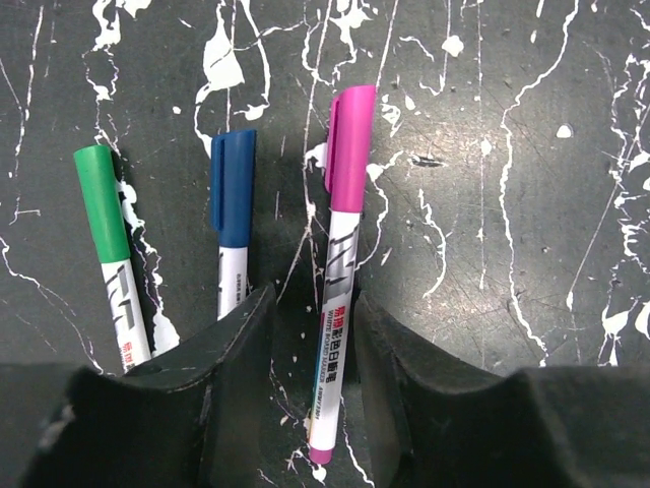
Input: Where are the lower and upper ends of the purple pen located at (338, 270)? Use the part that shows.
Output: (323, 465) and (352, 84)
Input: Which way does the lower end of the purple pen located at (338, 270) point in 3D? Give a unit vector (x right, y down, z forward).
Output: [-0.07, 0.98, 0.17]
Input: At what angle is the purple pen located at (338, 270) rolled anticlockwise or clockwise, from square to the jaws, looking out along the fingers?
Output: Clockwise by 5°.
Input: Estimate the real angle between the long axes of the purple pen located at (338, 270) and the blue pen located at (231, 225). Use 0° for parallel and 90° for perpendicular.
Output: 3°.
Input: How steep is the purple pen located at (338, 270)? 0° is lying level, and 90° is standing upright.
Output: 0°.
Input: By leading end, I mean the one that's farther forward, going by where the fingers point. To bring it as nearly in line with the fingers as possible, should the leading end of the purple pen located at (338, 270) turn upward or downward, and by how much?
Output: Turn it down by 50°.
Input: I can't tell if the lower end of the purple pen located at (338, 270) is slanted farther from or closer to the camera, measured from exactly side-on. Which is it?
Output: Farther.
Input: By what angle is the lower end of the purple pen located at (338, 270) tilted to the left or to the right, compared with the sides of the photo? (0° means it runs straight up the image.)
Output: Left by 4°.
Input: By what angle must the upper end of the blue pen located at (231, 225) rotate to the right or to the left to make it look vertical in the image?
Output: 0°.
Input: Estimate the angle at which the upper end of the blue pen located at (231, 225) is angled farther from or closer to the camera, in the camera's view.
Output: Closer by 11°.
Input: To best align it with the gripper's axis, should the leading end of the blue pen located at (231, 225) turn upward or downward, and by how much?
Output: Turn it down by 54°.
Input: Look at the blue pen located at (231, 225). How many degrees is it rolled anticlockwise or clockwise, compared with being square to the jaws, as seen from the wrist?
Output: Clockwise by 3°.
